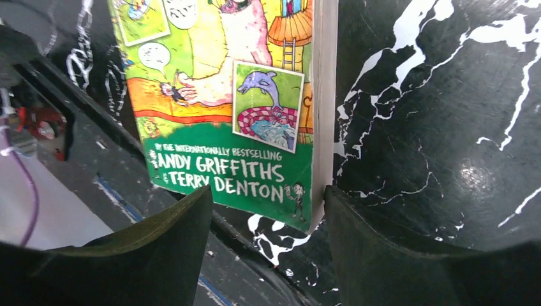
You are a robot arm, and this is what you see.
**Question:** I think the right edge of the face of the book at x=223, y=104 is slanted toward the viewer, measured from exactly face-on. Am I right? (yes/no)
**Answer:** yes

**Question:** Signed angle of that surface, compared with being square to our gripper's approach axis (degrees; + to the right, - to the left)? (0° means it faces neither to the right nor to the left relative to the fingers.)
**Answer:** -32

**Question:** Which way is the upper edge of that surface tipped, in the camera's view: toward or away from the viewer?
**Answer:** toward

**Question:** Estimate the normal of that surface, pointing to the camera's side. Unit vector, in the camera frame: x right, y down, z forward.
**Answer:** [-0.47, 0.34, -0.81]

